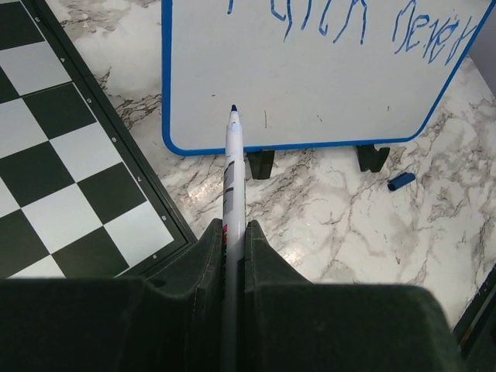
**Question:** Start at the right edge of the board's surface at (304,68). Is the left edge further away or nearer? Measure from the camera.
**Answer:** nearer

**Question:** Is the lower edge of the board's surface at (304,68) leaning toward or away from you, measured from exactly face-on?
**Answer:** away

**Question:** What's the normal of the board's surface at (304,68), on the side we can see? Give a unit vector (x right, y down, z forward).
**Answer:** x=0.36, y=0.60, z=-0.71

